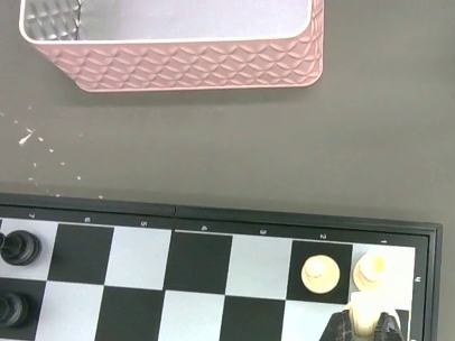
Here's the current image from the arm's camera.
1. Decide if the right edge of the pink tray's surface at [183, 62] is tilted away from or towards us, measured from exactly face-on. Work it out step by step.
Normal (right, down, forward): [-0.07, 0.93, -0.35]
Result: towards
